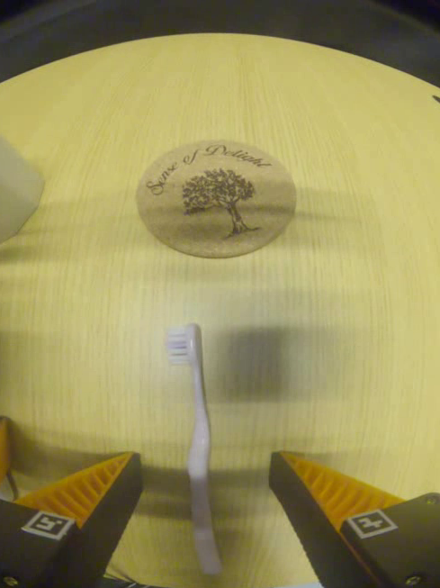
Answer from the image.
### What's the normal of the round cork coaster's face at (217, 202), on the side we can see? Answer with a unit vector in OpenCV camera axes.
[-0.06, -0.30, -0.95]

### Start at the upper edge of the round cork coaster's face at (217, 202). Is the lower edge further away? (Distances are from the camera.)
no

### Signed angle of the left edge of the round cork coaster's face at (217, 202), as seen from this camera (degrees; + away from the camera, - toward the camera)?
5

